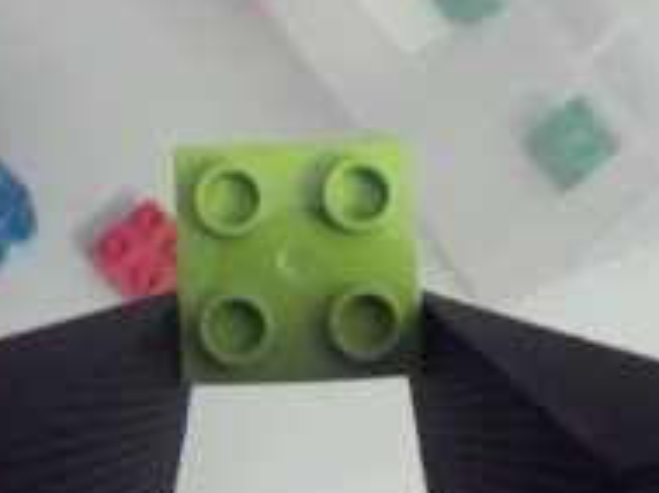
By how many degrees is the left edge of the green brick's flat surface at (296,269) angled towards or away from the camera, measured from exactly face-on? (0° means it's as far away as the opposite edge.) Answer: Away by 3 deg
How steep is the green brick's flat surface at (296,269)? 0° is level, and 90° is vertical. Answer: 25 deg
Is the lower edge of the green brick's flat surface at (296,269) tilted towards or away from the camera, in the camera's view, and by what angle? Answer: Away by 3 deg
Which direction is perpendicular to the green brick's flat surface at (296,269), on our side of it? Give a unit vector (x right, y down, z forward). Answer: (-0.01, 0.03, -1.00)
